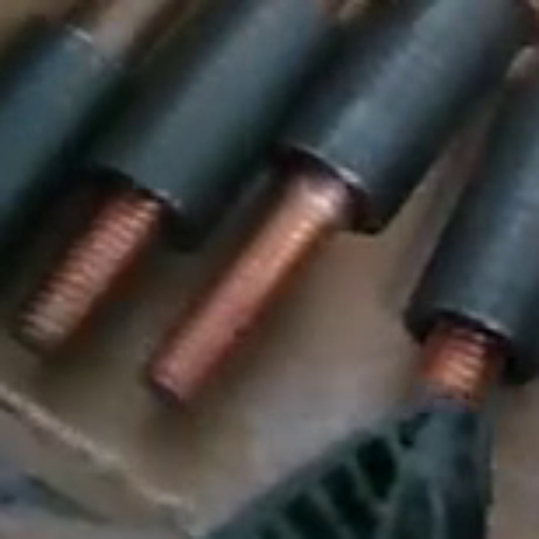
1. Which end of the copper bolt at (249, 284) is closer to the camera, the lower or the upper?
the lower end
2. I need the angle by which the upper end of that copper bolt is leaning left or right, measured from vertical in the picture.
right by 39 deg
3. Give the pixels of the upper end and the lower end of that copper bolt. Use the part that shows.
(336, 178) and (158, 395)
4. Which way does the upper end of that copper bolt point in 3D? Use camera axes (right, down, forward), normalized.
[0.61, -0.77, 0.19]
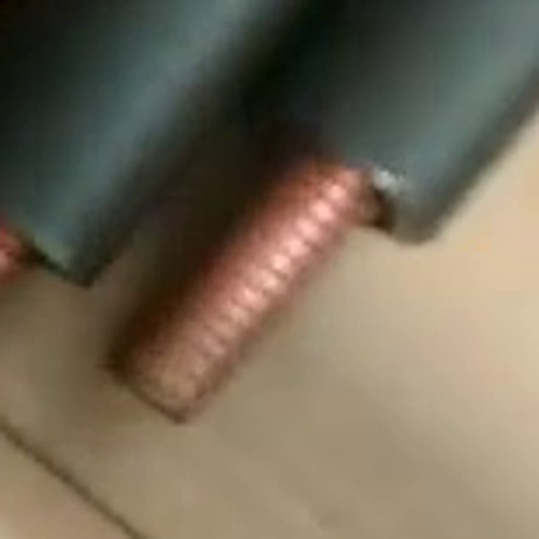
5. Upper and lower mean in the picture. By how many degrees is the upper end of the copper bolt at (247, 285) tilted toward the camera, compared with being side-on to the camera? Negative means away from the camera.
2
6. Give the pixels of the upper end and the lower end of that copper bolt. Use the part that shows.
(352, 162) and (149, 401)
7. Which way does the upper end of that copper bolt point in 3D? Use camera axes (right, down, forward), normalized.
[0.63, -0.78, -0.02]
